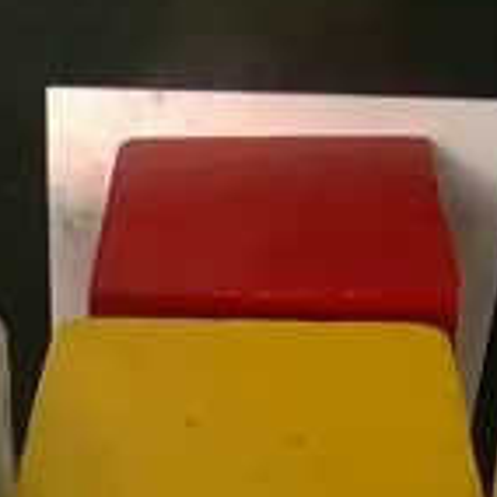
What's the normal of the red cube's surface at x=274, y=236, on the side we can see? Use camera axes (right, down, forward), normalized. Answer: (0.03, -0.90, -0.44)
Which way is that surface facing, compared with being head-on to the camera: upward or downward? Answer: up
